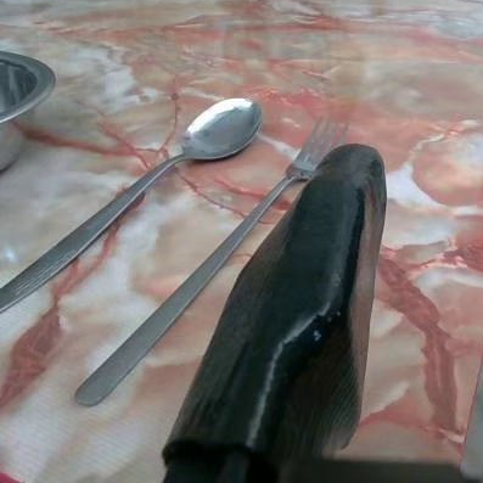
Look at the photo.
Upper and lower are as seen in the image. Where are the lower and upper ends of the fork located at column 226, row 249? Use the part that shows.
column 84, row 406 and column 340, row 122
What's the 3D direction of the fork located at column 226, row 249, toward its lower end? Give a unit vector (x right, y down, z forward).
[-0.50, 0.60, -0.62]
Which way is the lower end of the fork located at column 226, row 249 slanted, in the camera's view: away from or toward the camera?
toward the camera
